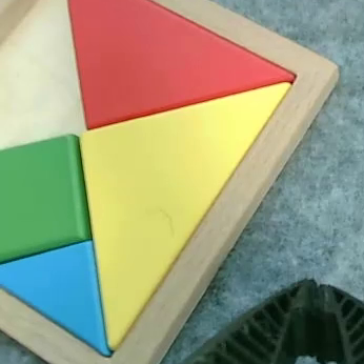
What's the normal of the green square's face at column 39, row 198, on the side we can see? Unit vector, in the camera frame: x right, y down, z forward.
(-0.34, -0.30, -0.89)

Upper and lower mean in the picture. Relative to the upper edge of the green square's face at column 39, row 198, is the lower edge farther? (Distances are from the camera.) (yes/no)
No.

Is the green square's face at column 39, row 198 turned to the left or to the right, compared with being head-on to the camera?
To the left.

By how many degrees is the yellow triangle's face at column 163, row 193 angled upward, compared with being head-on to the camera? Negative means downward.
17

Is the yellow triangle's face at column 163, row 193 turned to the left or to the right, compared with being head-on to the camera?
To the left.

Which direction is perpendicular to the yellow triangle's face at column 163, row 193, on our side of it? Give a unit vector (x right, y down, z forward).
(-0.33, -0.30, -0.89)

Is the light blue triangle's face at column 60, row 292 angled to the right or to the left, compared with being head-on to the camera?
To the left.

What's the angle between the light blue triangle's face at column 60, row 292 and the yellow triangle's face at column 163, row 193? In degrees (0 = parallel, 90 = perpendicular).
1°.

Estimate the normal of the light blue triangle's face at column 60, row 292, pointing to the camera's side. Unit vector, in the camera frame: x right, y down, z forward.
(-0.35, -0.28, -0.89)

